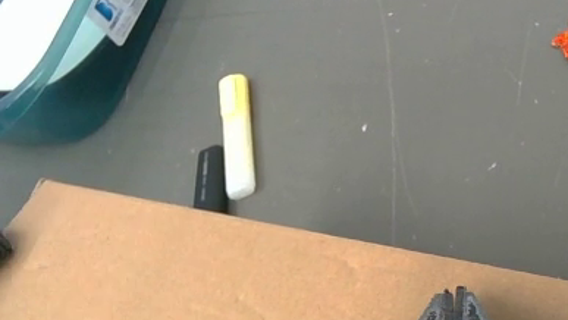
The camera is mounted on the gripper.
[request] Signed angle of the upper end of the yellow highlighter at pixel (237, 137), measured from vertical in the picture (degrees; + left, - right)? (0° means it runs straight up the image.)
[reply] 4
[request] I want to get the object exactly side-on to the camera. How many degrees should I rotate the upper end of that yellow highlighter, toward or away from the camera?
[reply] turn it 36° toward the camera
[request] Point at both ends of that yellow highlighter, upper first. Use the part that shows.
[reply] (233, 73) and (242, 198)
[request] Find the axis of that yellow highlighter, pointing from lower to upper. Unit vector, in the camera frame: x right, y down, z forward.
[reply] [-0.08, -0.84, 0.54]
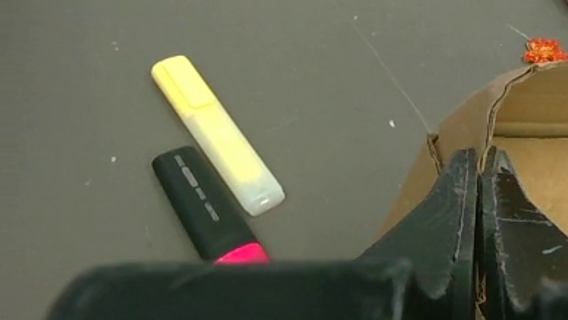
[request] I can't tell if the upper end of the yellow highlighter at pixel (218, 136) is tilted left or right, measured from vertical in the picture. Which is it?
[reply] left
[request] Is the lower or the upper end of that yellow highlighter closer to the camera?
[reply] the lower end
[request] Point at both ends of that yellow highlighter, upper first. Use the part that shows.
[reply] (166, 58) and (267, 211)
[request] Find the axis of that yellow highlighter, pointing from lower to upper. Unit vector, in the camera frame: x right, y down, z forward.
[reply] [-0.52, -0.77, 0.37]
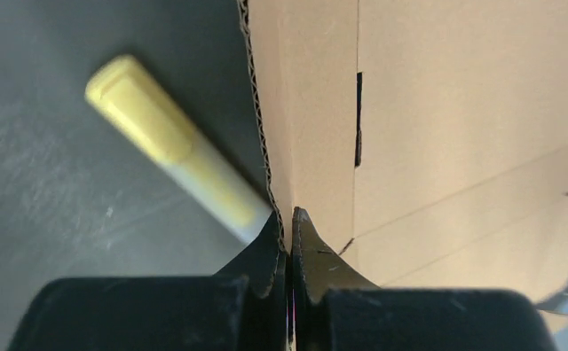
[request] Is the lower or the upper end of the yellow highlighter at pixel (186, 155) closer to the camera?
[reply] the upper end
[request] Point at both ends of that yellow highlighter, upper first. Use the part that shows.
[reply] (103, 67) and (259, 233)
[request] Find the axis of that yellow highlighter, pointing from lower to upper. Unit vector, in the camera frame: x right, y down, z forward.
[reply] [-0.45, -0.63, -0.63]
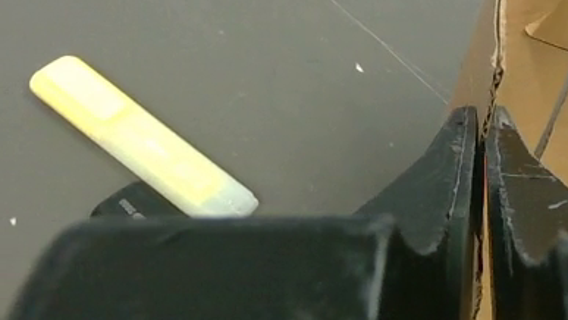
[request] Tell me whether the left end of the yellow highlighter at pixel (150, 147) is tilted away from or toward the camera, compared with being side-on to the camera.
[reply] away from the camera
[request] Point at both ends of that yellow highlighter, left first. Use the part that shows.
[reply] (45, 65) and (244, 222)
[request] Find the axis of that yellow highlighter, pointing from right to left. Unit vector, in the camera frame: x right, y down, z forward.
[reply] [-0.76, -0.61, 0.21]
